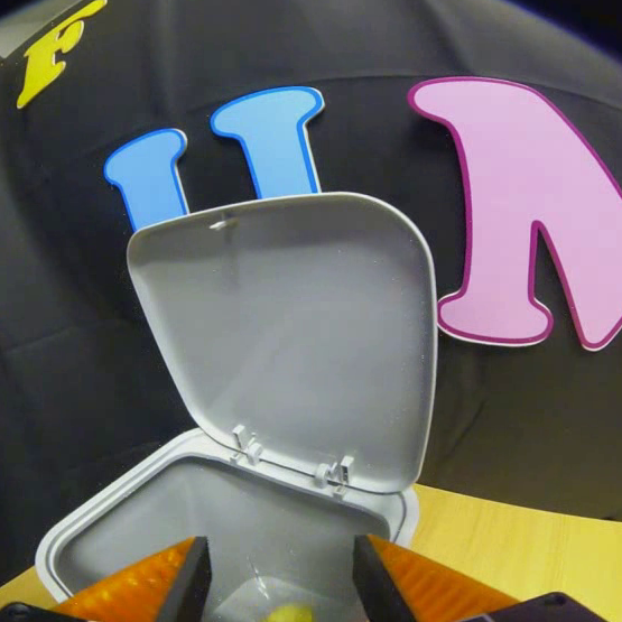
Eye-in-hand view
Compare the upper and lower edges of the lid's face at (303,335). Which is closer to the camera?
Upper.
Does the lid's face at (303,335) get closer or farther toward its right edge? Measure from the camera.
Closer.
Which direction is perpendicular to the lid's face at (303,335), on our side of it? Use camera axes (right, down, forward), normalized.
x=-0.43, y=0.41, z=-0.80
